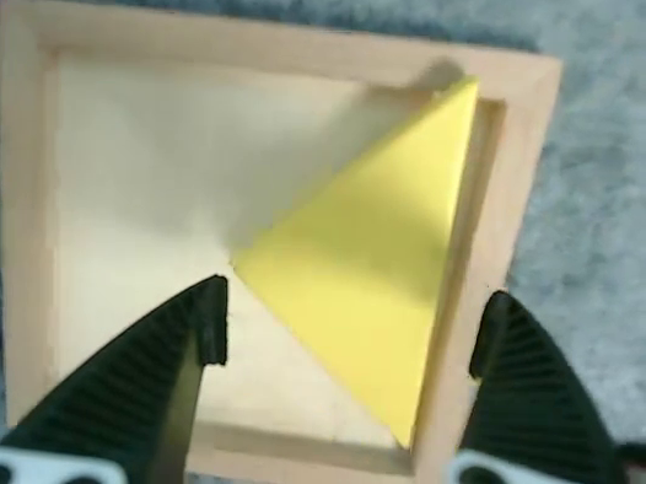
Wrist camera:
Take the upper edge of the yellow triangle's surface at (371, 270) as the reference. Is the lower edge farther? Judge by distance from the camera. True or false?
true
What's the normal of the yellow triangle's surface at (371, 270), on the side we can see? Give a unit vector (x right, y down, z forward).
(-0.01, 0.37, -0.93)
